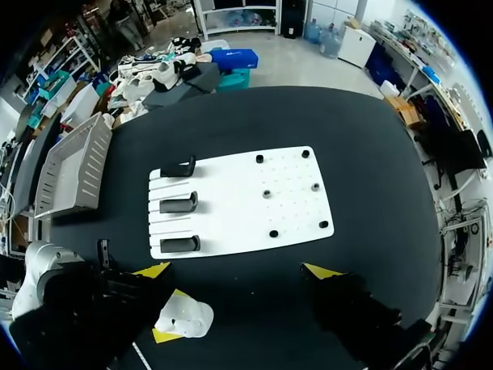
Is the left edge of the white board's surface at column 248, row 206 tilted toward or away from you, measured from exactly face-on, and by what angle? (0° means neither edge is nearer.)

away by 1°

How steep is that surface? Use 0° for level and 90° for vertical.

0°

